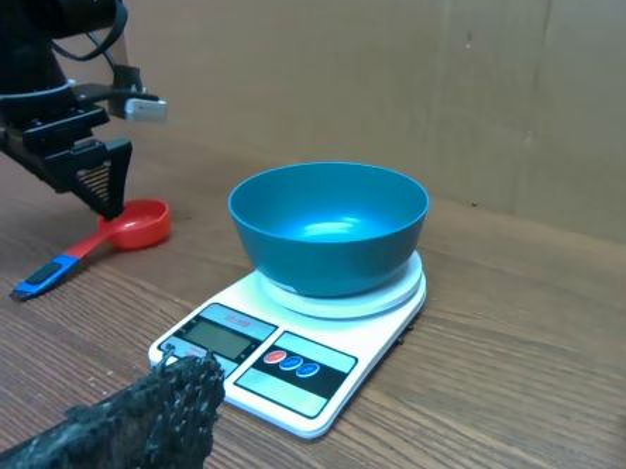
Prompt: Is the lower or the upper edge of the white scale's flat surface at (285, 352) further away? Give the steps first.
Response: Normal (right, down, forward): (-0.09, -0.84, -0.54)
Result: Upper.

